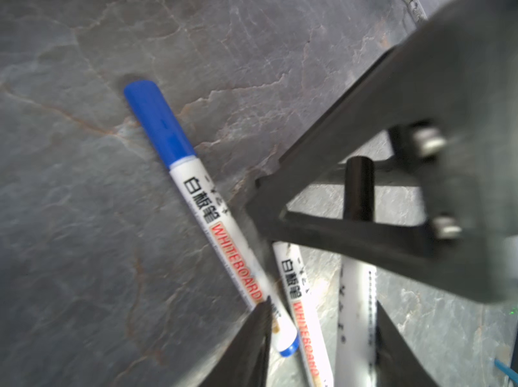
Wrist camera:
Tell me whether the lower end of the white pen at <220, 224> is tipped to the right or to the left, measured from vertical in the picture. Right
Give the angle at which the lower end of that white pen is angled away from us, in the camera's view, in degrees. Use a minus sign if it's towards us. 6
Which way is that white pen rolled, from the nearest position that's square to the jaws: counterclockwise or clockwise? CCW
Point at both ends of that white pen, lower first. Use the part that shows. <296, 350> and <133, 82>
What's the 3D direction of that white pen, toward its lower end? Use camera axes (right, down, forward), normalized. (0.50, 0.86, 0.05)
